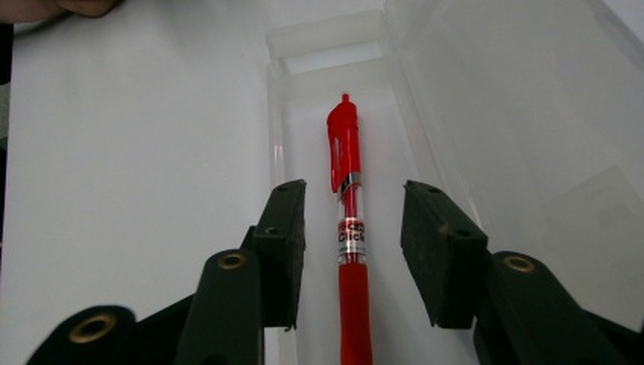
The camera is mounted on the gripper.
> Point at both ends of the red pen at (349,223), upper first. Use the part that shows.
(341,95) and (359,364)
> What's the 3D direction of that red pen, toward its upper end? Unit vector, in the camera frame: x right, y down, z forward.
x=-0.02, y=-0.87, z=0.50
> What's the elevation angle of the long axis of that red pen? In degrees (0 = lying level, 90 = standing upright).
0 degrees.
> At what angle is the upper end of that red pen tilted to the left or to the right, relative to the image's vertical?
4 degrees to the left.
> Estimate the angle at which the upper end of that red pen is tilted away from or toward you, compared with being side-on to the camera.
26 degrees away from me.
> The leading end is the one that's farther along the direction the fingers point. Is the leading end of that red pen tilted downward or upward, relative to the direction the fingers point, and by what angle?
42 degrees upward.
